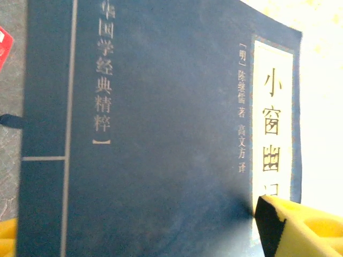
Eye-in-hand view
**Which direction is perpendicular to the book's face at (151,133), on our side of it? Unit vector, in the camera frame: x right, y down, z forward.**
[0.51, -0.02, -0.86]

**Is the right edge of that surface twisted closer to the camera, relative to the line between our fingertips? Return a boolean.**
false

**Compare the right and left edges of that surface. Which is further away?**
right

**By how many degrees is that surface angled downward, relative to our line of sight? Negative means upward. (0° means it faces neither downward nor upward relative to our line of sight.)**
0

